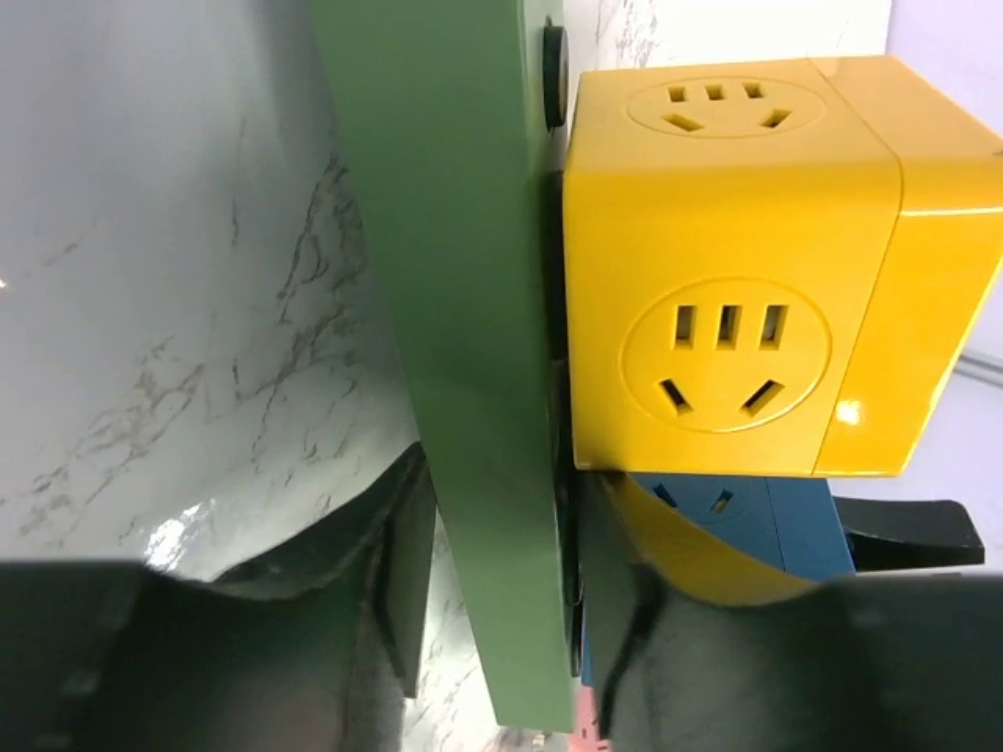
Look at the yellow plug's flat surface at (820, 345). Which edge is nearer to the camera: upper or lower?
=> The upper edge.
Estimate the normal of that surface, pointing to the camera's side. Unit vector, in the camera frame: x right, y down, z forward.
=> [-0.16, 0.62, -0.77]
